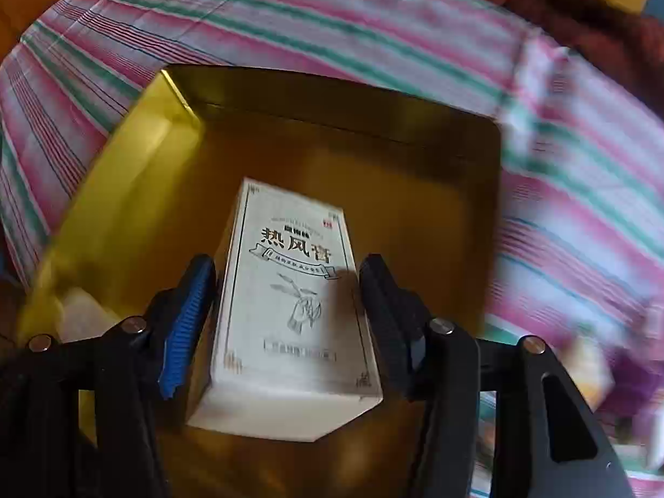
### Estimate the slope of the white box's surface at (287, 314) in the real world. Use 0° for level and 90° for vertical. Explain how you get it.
Normal (right, down, forward): (0.39, -0.72, -0.57)
Up: (-0.07, -0.26, -0.96)
Result: 45 degrees

